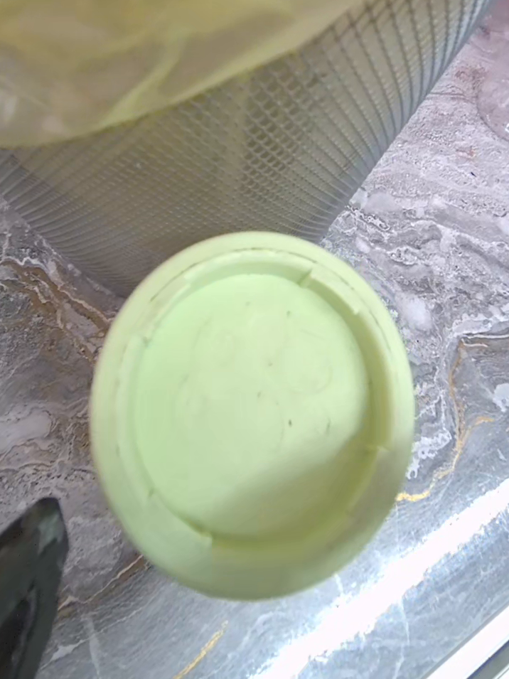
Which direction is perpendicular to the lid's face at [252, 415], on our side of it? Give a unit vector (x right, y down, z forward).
x=0.10, y=-0.16, z=-0.98
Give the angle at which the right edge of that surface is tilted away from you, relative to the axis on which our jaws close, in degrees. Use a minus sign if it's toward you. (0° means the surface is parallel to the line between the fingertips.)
11
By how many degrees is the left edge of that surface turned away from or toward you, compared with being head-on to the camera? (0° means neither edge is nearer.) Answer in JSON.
{"direction": "toward", "degrees": 5}
